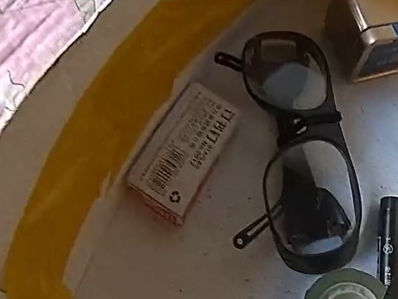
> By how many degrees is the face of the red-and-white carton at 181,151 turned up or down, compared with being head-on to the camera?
Up by 23°
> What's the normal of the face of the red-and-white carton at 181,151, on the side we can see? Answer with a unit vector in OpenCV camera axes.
(-0.03, -0.39, -0.92)
